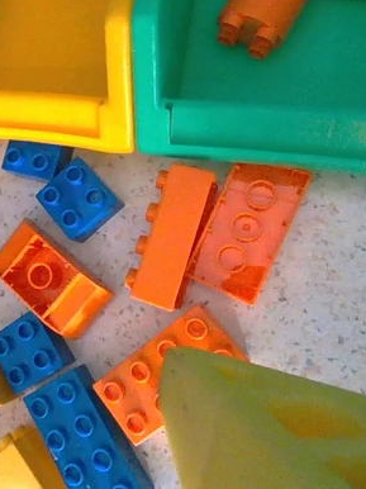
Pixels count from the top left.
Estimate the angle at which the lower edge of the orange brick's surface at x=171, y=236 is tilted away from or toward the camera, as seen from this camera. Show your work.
Normal (right, down, forward): (-0.09, -0.08, -0.99)
Result: Toward by 5°

